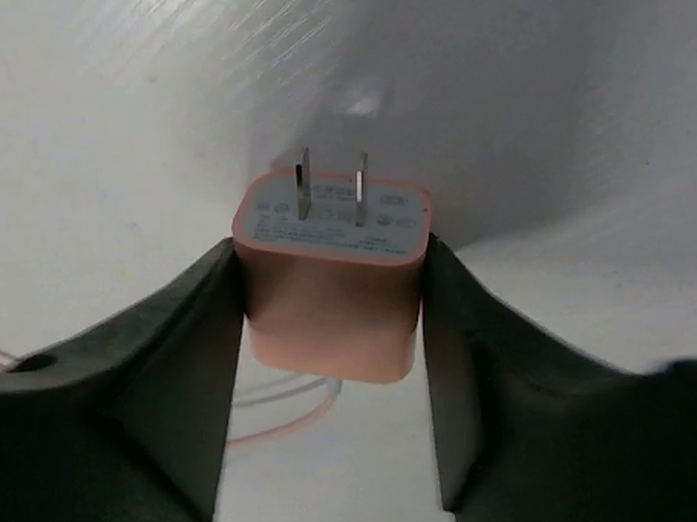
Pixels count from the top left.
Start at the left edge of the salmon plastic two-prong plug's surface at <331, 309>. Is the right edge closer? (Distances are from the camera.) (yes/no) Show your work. Normal (right, down, forward): [-0.18, 0.66, -0.73]
Result: Yes.
